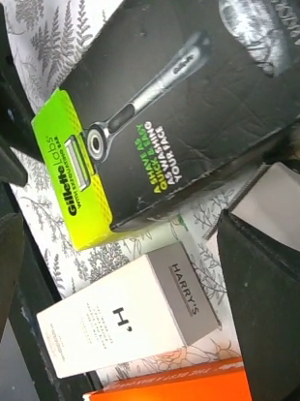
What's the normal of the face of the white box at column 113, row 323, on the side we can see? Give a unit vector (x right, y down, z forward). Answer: [-0.69, 0.15, -0.71]
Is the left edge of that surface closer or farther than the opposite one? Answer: farther
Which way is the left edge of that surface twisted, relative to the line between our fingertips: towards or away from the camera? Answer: away
